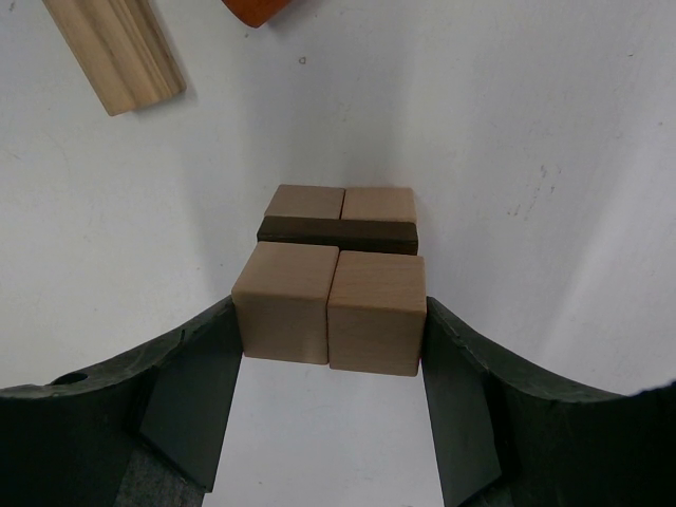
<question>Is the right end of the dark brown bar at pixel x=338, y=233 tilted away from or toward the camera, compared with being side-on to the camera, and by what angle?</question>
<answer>6° toward the camera</answer>
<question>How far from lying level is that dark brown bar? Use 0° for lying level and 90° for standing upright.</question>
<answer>2°</answer>
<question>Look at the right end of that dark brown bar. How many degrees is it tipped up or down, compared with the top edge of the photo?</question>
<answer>4° down</answer>
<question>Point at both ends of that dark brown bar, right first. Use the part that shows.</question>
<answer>x=418, y=239 and x=257, y=227</answer>
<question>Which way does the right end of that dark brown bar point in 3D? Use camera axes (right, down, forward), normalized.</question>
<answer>(0.99, 0.08, -0.09)</answer>
